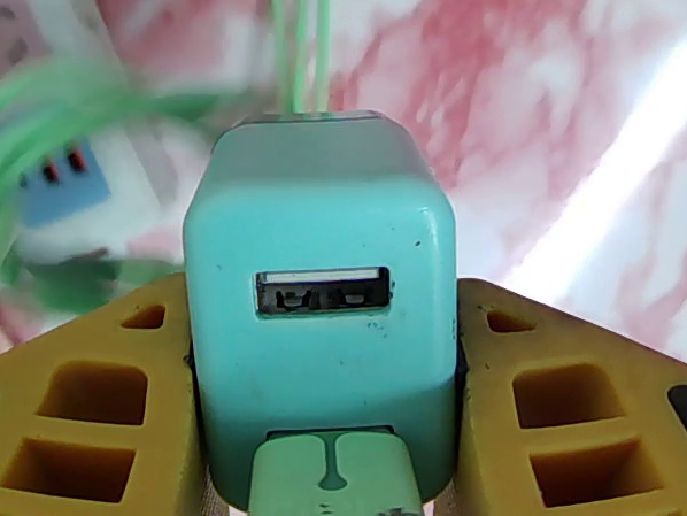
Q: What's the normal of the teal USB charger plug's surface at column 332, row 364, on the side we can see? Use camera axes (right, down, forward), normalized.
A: x=0.07, y=0.34, z=-0.94
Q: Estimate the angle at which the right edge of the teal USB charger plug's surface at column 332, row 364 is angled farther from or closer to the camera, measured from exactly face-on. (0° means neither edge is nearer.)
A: farther from the camera by 4°
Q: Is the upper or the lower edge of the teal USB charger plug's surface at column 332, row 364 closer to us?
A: the upper edge
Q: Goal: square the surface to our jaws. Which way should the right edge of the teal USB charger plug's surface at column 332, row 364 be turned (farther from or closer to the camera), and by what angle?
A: 0°
